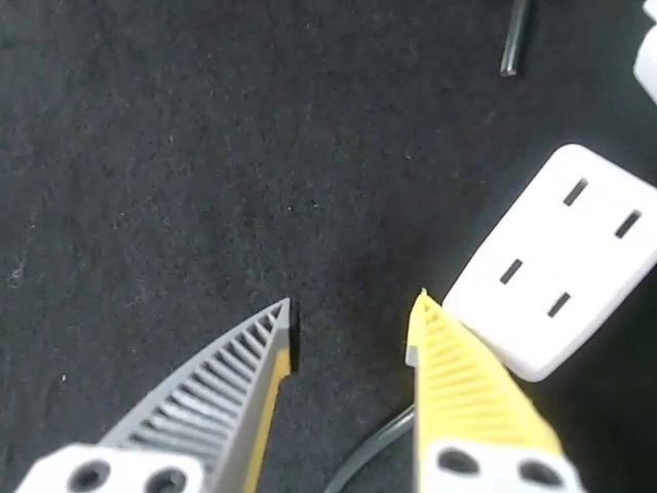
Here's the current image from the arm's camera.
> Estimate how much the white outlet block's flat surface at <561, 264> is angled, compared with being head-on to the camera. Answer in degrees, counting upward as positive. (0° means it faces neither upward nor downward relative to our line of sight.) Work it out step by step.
Normal (right, down, forward): [-0.47, -0.12, -0.88]
Result: 5
